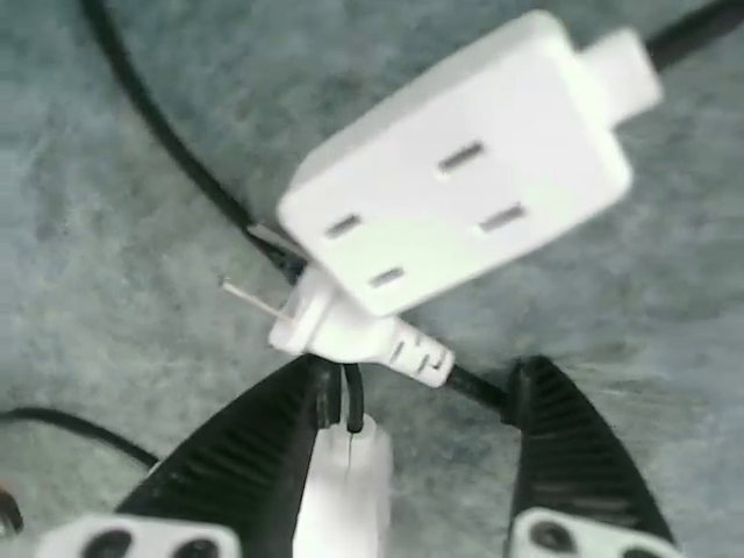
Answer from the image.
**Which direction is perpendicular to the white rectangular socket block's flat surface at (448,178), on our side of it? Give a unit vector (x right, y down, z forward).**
(-0.20, 0.56, -0.81)

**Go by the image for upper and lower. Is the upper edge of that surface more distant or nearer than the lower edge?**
Nearer.

